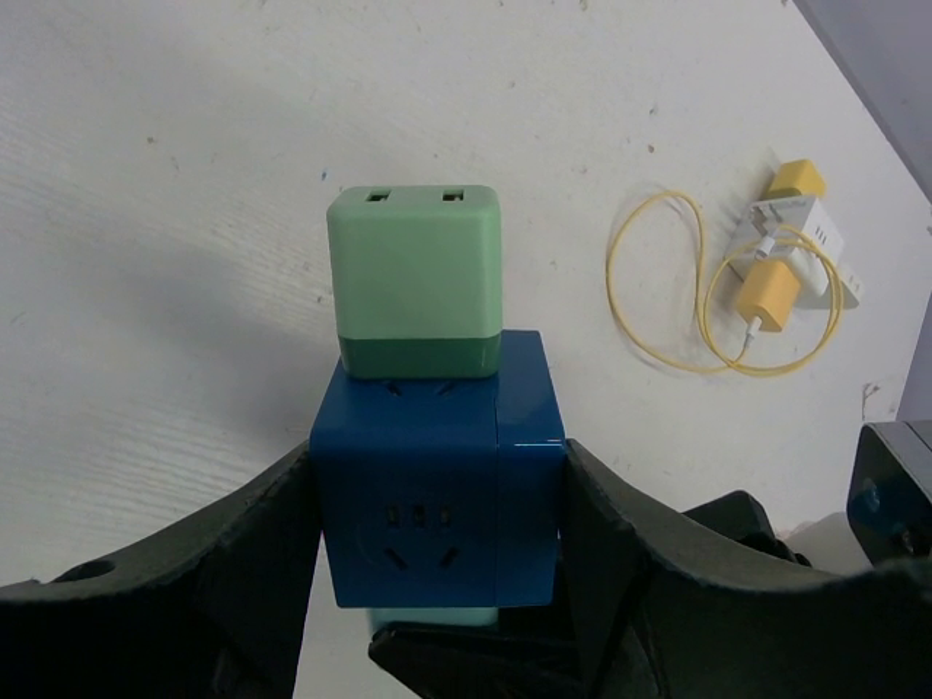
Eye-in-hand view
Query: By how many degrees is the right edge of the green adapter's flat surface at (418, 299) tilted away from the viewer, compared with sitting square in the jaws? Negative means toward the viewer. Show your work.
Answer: Normal (right, down, forward): [0.05, 0.37, -0.93]
Line between the fingertips: [1.00, 0.00, 0.00]
Result: 3
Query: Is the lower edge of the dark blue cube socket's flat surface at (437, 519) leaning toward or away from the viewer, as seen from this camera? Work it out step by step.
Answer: Normal (right, down, forward): [0.04, 0.38, -0.92]
Result: away from the viewer
